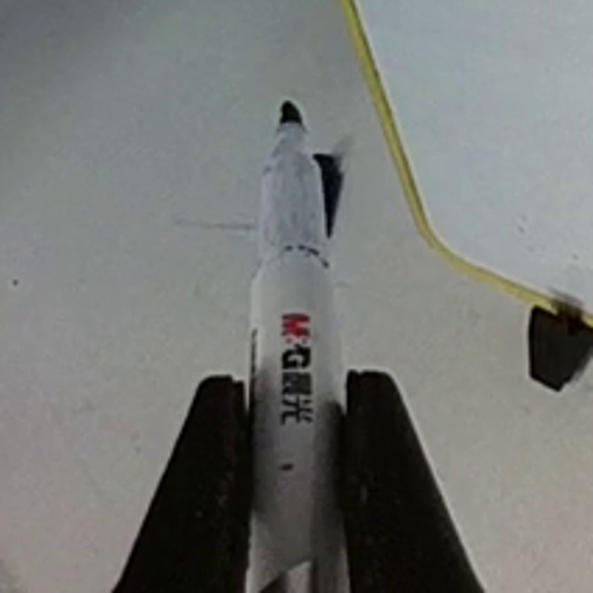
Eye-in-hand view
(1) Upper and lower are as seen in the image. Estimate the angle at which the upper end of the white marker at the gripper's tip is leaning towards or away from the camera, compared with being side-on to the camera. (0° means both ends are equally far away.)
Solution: away by 45°
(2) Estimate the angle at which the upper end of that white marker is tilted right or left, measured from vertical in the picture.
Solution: 0°
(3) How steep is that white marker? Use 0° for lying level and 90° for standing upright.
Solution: 19°
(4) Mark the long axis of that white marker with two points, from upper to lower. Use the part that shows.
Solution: 295,104 and 298,592
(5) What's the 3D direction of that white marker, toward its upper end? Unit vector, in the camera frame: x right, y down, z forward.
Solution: (0.00, -0.71, 0.71)
